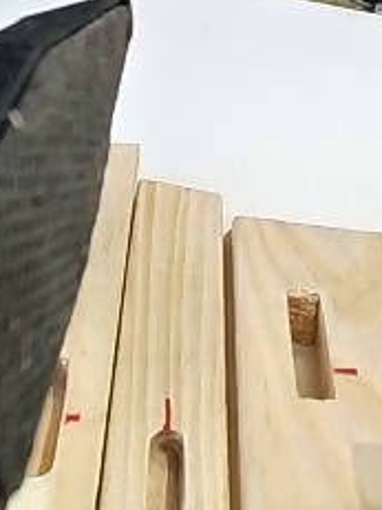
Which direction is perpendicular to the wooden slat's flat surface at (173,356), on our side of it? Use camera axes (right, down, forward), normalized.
(0.15, -0.59, -0.80)
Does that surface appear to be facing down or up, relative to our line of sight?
up
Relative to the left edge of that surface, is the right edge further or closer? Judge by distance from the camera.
further
